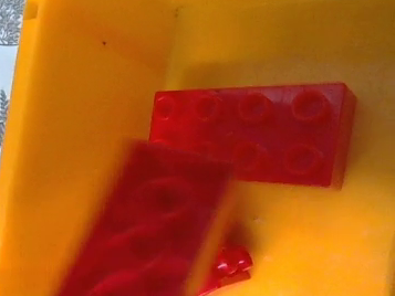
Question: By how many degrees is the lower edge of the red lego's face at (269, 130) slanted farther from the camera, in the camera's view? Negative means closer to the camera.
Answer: -7

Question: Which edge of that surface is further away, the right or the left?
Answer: the left edge

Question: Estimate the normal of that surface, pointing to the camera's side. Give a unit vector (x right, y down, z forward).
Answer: [-0.38, -0.08, -0.92]

